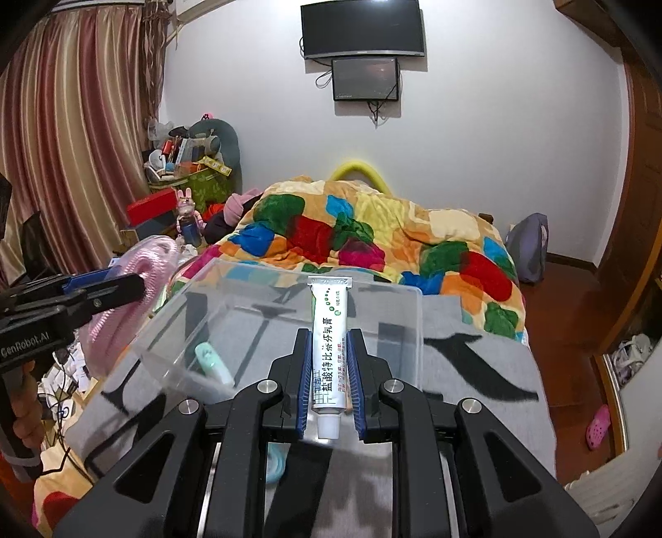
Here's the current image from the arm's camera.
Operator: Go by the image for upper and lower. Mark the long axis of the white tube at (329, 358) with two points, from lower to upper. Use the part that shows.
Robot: (329, 438) and (329, 276)
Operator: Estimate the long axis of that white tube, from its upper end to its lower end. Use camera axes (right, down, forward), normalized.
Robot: x=0.01, y=0.77, z=-0.64
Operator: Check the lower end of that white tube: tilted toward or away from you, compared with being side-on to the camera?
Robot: toward
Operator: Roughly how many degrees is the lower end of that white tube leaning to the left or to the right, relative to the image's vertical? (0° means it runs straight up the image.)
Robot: 0°
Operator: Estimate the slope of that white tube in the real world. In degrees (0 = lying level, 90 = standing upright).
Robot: 17°
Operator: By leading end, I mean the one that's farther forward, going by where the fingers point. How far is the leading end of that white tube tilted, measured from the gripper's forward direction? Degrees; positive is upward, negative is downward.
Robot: 37
